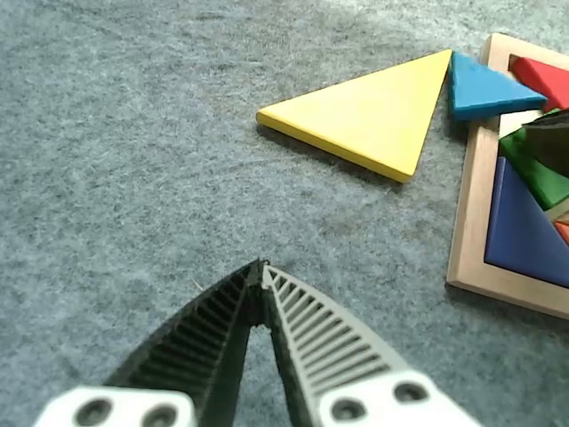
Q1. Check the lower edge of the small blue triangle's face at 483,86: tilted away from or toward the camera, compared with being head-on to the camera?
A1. Toward.

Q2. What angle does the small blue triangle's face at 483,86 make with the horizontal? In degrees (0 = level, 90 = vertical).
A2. 24 deg.

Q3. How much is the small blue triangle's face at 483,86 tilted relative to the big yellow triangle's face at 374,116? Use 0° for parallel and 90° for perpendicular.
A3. 24 deg.

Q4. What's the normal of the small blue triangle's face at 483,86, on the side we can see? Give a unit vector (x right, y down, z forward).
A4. (-0.25, -0.46, -0.85)

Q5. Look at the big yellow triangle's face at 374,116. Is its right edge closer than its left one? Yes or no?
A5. No.

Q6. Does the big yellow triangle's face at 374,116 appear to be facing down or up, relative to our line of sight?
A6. Up.

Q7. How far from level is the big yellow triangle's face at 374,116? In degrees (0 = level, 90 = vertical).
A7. 1 deg.

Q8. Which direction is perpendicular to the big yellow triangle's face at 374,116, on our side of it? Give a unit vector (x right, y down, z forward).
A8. (0.12, -0.29, -0.95)

